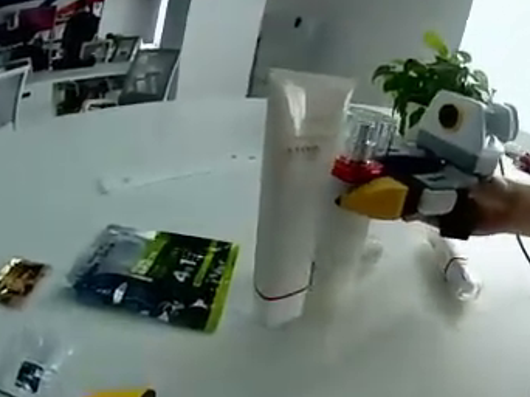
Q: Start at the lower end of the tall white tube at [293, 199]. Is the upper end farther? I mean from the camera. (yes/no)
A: no
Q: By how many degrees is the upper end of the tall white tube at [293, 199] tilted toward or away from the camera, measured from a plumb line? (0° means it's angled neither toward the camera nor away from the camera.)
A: 1° away from the camera
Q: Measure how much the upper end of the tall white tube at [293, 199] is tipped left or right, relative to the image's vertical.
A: 8° right
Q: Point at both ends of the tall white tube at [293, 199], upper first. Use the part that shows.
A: [314, 73] and [278, 327]
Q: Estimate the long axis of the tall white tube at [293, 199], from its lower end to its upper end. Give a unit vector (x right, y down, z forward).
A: [0.08, -0.90, -0.42]
